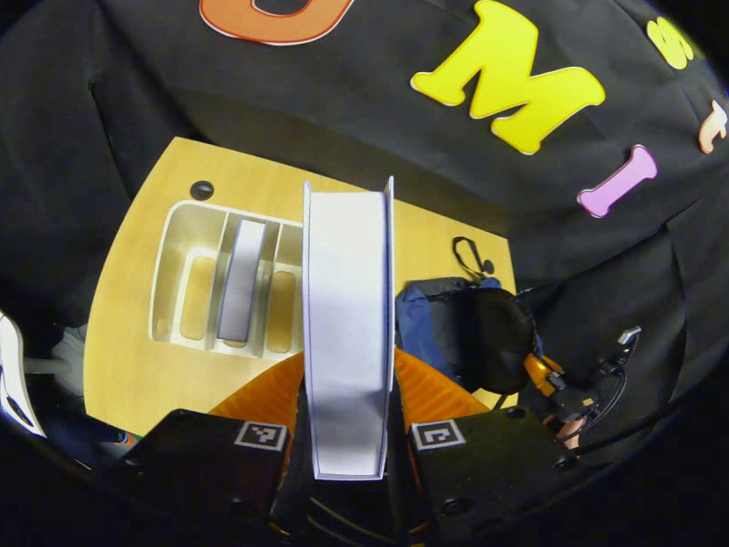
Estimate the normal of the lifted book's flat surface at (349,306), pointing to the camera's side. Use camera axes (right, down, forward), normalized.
[0.07, -0.06, -1.00]
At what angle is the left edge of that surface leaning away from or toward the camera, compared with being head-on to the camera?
1 deg toward the camera.
